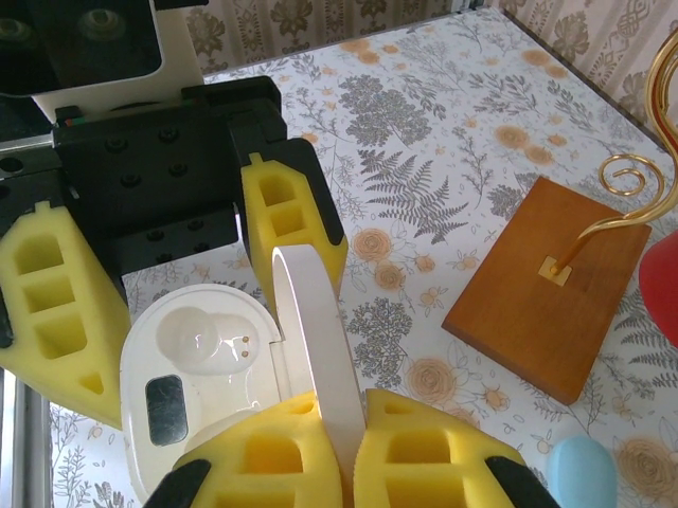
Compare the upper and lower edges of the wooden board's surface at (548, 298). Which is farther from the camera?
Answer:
the upper edge
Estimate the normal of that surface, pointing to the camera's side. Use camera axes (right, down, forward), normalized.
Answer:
(-0.03, -0.53, -0.85)
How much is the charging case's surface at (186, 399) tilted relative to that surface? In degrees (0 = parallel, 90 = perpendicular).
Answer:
14 deg
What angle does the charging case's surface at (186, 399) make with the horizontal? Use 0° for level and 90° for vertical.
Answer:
14 deg
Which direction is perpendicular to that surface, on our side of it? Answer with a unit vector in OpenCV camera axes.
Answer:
(0.16, -0.38, -0.91)
